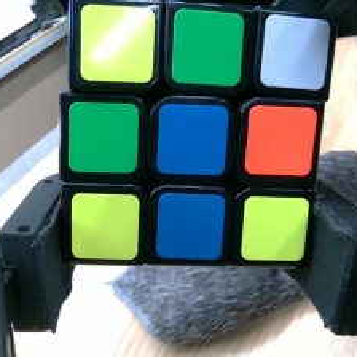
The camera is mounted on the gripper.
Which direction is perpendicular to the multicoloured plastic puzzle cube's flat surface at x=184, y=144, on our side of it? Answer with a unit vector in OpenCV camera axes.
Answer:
(0.11, 0.11, -0.99)
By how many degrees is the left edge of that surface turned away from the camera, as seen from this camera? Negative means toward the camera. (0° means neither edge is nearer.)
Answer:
-7
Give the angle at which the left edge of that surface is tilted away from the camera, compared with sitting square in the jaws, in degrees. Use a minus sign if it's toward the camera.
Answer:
0
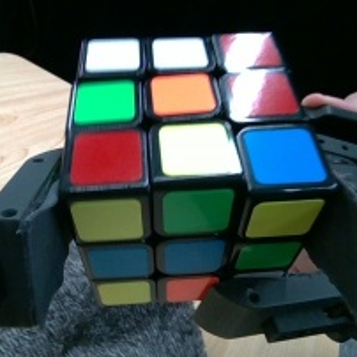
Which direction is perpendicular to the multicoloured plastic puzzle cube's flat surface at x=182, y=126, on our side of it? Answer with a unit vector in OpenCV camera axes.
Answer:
(0.03, -0.60, -0.80)
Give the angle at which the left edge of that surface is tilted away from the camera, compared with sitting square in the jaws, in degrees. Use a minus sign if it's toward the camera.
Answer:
2
